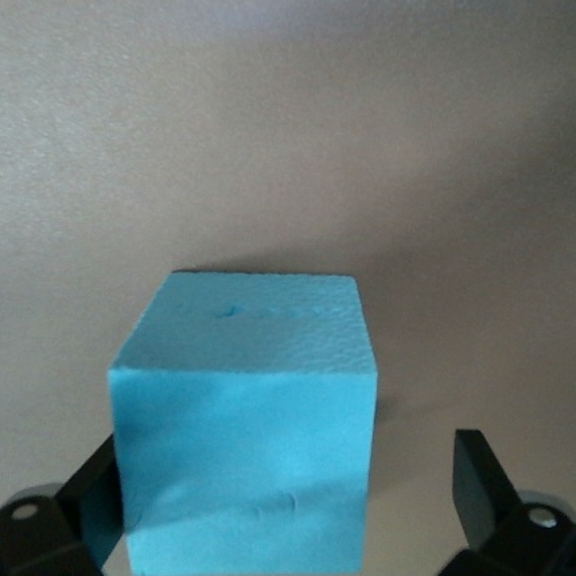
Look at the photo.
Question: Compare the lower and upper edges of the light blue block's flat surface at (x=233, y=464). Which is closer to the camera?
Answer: The upper edge

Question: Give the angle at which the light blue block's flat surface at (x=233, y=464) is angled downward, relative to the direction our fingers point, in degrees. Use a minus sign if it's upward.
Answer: 14

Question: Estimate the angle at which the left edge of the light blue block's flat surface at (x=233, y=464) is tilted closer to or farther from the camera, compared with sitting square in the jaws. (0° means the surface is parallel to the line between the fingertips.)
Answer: 3° closer to the camera

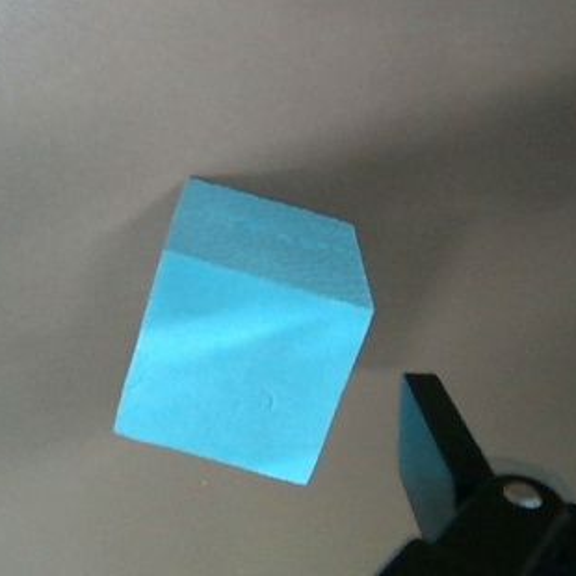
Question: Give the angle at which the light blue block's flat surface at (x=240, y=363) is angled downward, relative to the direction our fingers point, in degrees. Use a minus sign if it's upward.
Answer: 11

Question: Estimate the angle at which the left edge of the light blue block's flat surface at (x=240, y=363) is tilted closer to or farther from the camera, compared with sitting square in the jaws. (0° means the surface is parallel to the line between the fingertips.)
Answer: 3° farther from the camera

